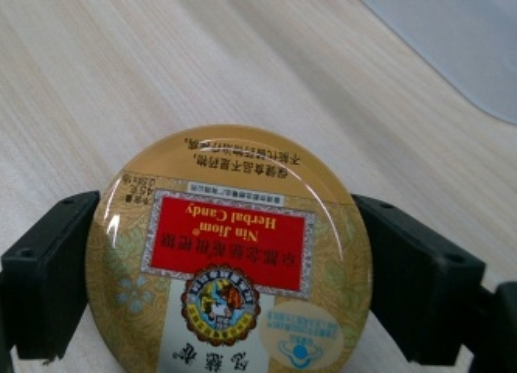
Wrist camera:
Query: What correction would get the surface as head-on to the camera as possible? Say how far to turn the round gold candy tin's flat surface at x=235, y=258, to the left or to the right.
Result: Turn it 6 degrees to the left
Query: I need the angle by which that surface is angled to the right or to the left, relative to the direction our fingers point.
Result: 3 degrees to the left
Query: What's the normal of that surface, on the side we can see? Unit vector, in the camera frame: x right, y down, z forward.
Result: [0.16, -0.22, -0.96]
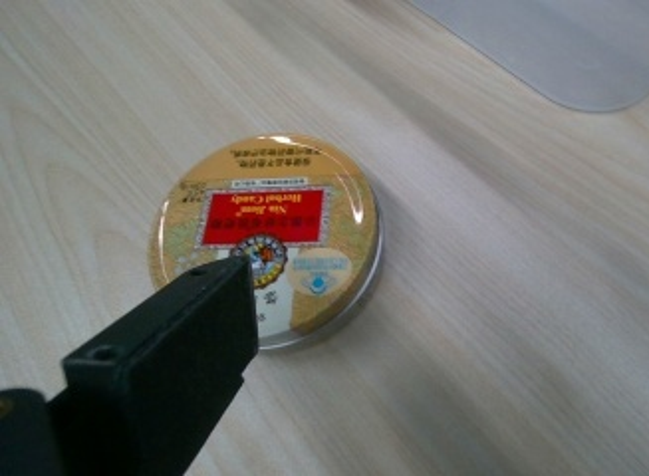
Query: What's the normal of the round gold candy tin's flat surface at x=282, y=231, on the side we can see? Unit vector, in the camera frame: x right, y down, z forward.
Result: [-0.24, -0.42, -0.88]
